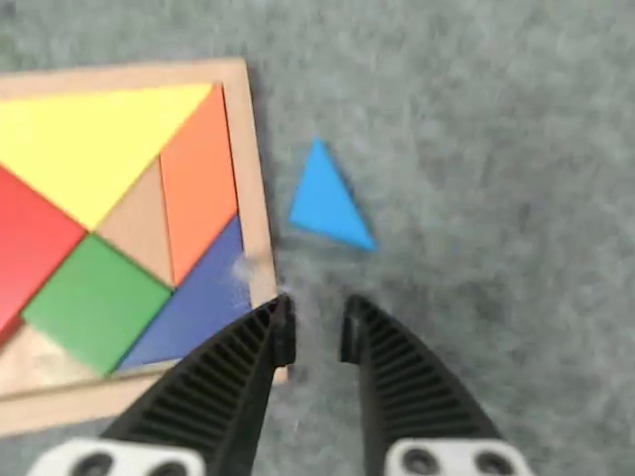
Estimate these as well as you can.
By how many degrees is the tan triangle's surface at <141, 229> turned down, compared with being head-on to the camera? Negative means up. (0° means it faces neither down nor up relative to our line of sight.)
-8
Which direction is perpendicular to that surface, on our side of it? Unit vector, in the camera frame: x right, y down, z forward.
(0.14, -0.12, -0.98)
